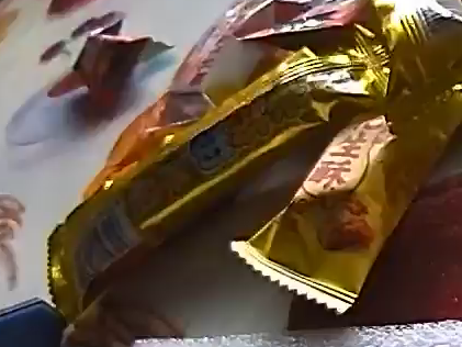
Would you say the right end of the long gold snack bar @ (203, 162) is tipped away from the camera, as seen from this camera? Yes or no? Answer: No.
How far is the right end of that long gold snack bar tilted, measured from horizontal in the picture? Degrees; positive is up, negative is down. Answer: 36
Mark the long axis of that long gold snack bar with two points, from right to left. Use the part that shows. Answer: (374, 48) and (47, 291)
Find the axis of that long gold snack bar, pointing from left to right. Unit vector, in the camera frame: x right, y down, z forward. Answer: x=0.81, y=-0.53, z=-0.25
